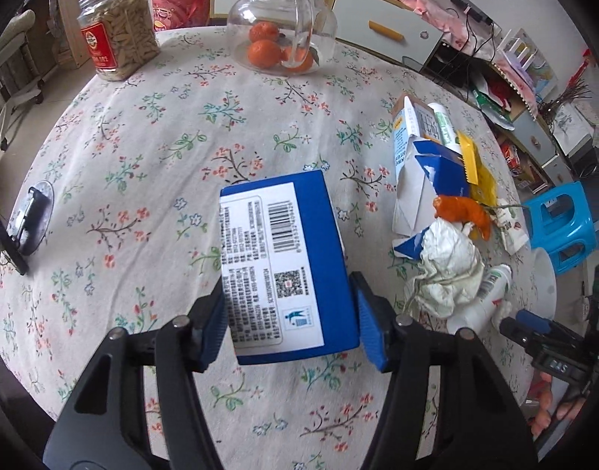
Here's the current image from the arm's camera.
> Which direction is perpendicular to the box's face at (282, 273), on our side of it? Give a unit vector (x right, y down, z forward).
x=-0.06, y=-0.34, z=-0.94
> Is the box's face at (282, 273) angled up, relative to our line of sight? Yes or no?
yes
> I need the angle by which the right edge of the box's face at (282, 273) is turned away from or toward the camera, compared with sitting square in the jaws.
toward by 6 degrees
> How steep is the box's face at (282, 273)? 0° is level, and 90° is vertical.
15 degrees
